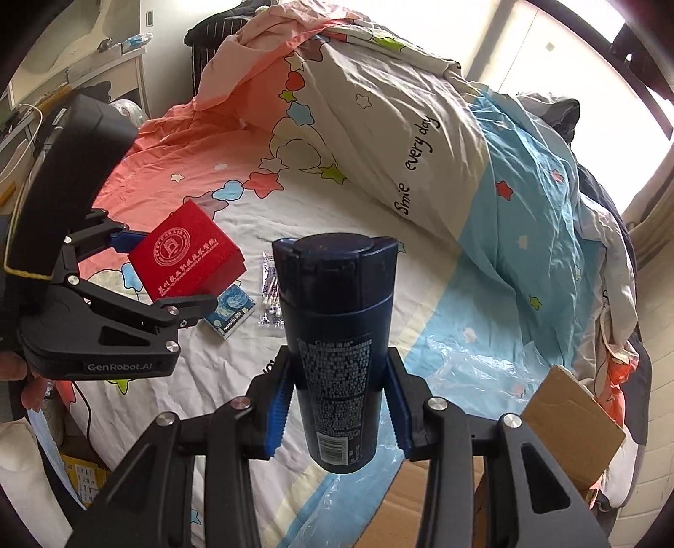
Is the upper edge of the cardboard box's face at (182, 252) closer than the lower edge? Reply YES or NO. NO
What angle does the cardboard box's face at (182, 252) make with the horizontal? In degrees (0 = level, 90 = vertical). 10°
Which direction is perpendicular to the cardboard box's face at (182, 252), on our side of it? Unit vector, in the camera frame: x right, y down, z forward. (0.10, -0.39, -0.92)
